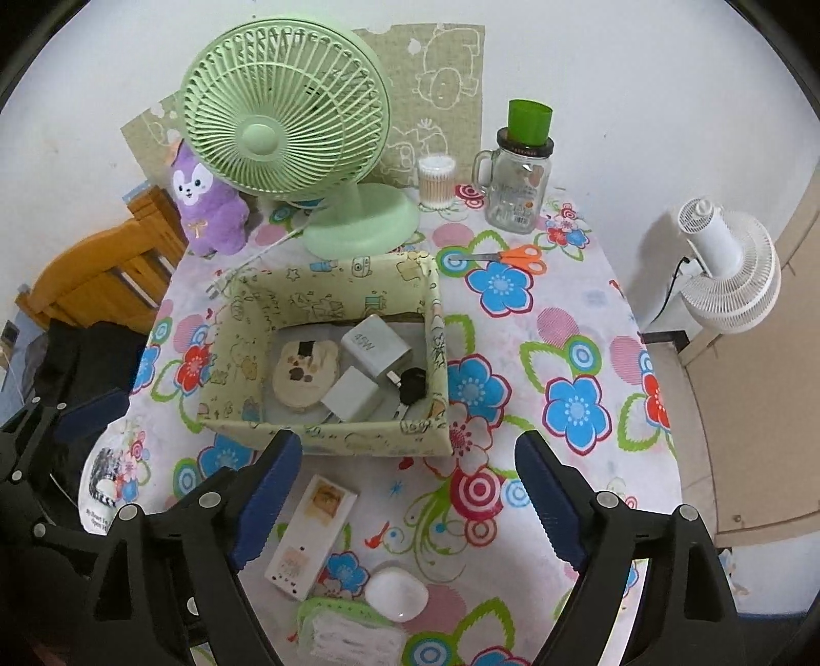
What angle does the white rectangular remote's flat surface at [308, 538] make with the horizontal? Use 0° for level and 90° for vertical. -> 1 deg
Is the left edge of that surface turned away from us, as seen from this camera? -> yes
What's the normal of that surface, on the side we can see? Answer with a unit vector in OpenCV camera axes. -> (-0.08, -0.51, -0.86)
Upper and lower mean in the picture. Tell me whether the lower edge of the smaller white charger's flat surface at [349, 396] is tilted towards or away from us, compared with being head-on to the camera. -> towards
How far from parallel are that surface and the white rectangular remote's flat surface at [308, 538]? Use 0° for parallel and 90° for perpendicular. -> 6 deg
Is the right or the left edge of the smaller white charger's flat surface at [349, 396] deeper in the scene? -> left
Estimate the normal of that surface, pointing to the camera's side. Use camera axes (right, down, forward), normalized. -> (-0.18, -0.55, -0.82)
